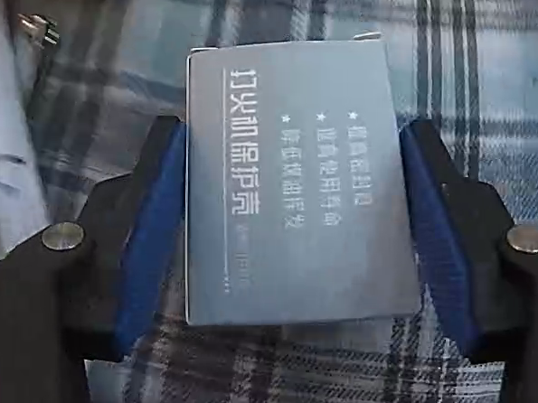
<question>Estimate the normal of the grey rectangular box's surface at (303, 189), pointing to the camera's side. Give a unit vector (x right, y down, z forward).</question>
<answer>(-0.10, -0.19, -0.98)</answer>
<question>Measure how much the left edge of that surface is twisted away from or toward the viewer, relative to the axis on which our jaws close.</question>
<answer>away from the viewer by 4°</answer>
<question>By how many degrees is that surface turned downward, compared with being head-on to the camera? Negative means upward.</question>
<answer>-12</answer>
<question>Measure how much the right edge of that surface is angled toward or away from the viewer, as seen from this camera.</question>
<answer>toward the viewer by 3°</answer>
